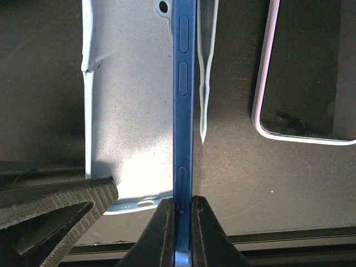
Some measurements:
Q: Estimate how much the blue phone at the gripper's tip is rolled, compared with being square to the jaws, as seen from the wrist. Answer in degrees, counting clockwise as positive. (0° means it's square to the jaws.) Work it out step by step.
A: Ends: upper 184,0; lower 182,263
Axis, lower to upper (right, down, forward): (0.00, -0.98, -0.19)
Fingers: (0.01, -0.43, 0.90)
Result: 1
